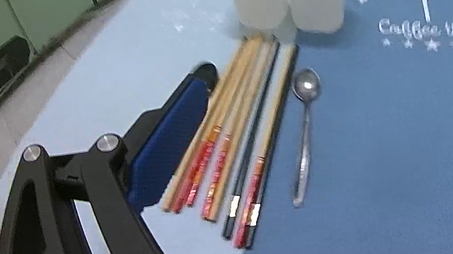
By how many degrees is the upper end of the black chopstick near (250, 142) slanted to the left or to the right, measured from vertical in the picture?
to the right by 15 degrees

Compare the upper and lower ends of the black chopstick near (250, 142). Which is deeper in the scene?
the upper end

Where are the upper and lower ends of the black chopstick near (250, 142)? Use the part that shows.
(278, 43) and (226, 239)

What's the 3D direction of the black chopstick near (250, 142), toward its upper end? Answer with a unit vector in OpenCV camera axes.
x=0.30, y=-0.83, z=0.47

